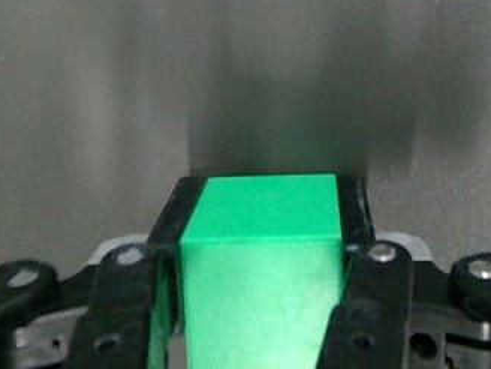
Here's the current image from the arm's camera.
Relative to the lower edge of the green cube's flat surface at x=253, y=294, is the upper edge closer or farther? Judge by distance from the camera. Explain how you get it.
Normal (right, down, forward): x=-0.12, y=0.33, z=-0.94
Result: closer

